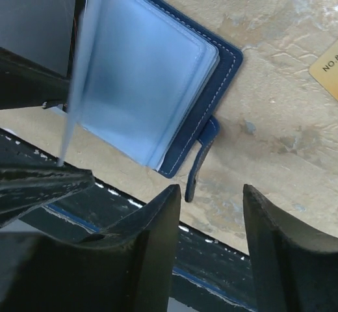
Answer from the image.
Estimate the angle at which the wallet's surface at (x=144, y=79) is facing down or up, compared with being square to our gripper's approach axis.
up by 17°

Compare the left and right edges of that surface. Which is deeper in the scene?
the left edge

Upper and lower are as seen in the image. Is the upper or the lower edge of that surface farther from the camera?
the lower edge

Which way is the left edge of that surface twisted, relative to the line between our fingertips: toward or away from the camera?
away from the camera

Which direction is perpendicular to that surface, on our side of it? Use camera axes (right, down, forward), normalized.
(-0.39, 0.52, -0.76)

